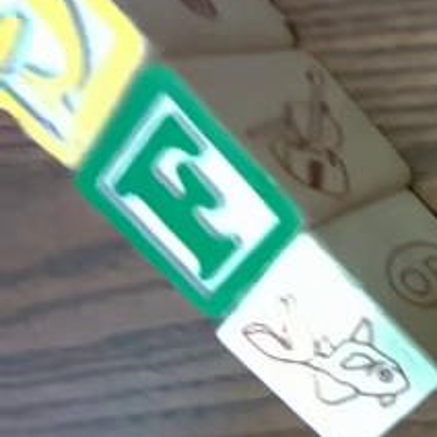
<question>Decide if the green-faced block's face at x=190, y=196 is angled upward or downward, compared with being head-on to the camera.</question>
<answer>down</answer>
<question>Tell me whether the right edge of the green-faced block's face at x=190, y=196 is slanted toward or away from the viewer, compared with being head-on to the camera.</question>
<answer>toward</answer>
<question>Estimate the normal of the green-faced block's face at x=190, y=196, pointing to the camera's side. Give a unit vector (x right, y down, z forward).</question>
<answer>(-0.67, 0.28, -0.69)</answer>
